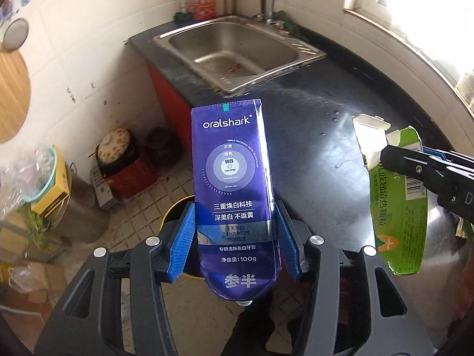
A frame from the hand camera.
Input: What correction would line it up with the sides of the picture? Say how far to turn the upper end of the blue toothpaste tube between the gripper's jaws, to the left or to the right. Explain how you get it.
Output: Ends: upper <227, 100>; lower <242, 300>
Result: Turn it right by 4°
